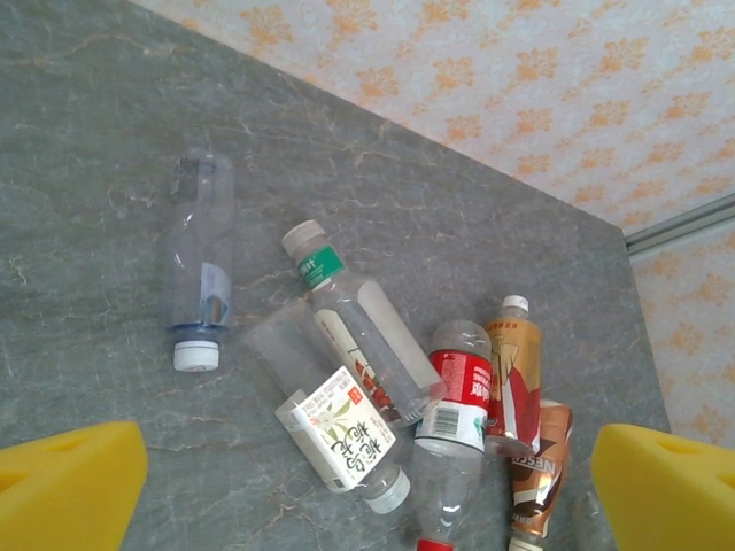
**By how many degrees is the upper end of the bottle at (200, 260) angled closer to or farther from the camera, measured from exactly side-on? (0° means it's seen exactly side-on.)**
19 degrees farther

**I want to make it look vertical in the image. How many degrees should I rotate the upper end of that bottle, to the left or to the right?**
turn it 3 degrees left

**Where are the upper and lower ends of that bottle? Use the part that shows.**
(205, 149) and (195, 371)

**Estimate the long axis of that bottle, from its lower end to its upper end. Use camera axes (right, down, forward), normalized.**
[-0.06, -0.96, 0.28]

